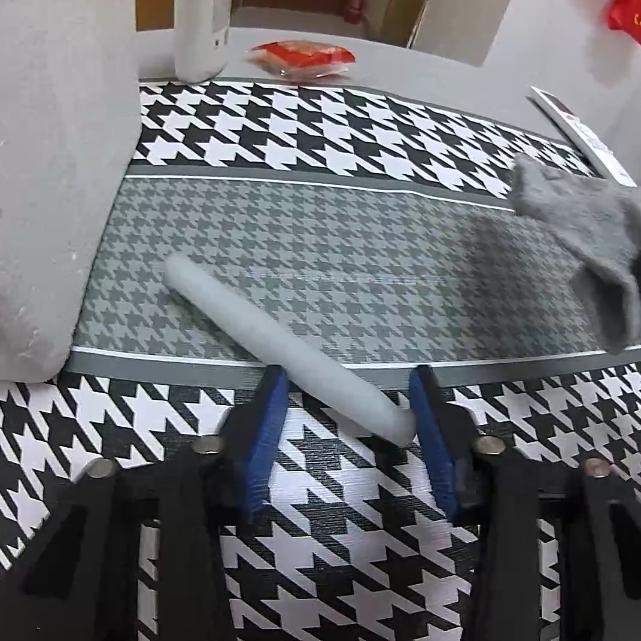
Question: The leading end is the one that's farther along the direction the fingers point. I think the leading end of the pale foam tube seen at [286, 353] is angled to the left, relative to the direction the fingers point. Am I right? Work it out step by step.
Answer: Ends: left [165, 261]; right [414, 435]
Axis, right to left (right, down, forward): [-0.82, -0.55, 0.17]
Fingers: [0.06, -0.37, 0.93]
Result: Yes.

